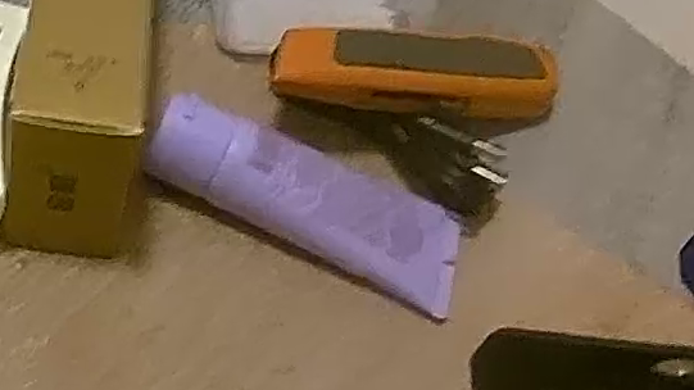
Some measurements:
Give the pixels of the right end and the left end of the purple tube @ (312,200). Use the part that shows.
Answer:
(465,278) and (156,125)
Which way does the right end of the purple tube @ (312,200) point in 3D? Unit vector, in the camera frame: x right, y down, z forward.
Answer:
[0.86, 0.42, 0.28]
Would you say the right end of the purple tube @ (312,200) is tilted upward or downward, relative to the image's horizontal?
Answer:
downward
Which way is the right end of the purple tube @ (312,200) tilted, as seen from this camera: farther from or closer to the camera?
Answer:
farther from the camera
